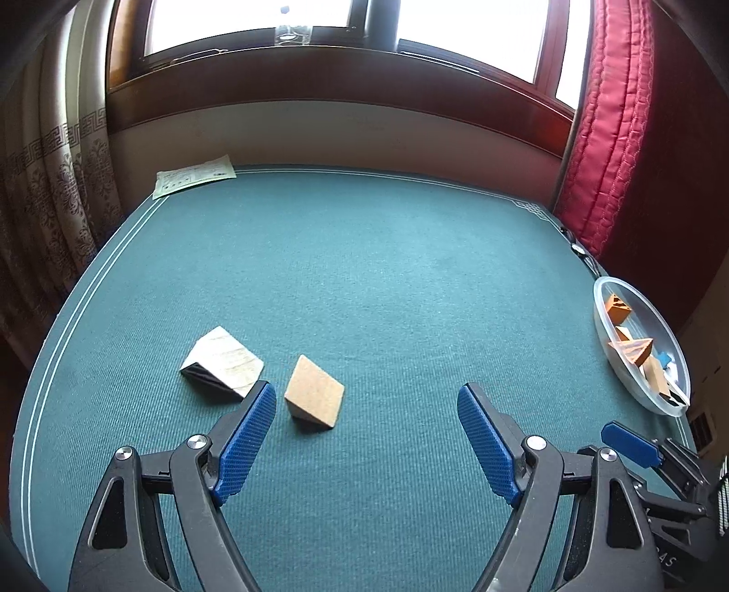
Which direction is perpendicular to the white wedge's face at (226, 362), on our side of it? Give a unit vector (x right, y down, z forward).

[0.78, -0.34, -0.52]

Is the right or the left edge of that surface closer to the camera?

left

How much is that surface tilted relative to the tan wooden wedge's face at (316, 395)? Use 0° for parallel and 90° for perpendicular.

1°

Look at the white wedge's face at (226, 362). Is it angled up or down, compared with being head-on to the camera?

up

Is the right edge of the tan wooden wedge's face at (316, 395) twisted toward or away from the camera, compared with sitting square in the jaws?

away

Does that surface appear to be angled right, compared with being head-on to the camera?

yes

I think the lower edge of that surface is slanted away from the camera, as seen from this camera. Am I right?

no

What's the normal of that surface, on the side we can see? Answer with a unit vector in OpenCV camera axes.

[0.76, -0.36, -0.54]

